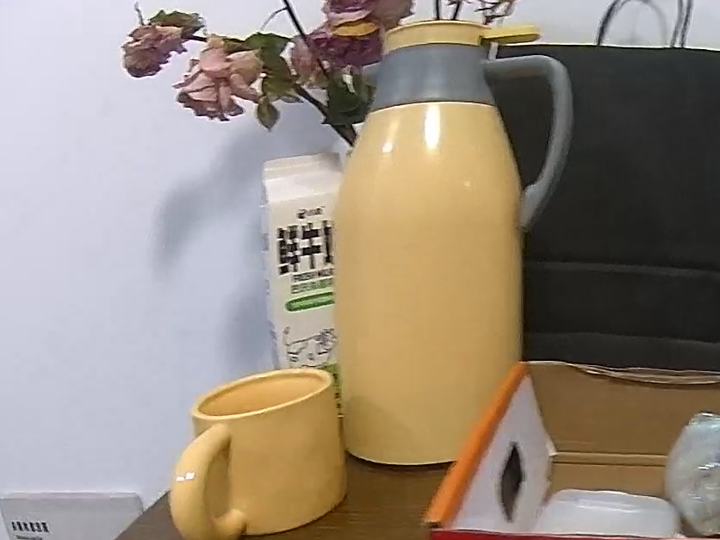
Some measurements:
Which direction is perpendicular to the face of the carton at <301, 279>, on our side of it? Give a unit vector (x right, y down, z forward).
(0.17, 0.04, -0.98)
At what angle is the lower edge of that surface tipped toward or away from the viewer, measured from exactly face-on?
Away from the viewer by 3 degrees
